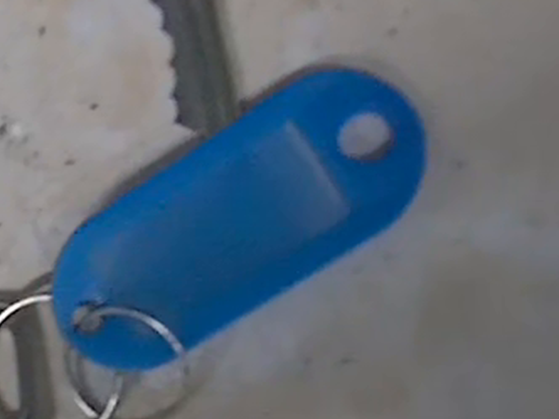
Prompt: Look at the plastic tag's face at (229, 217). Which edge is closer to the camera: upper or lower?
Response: lower

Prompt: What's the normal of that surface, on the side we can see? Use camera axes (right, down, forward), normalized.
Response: (0.11, -0.18, -0.98)

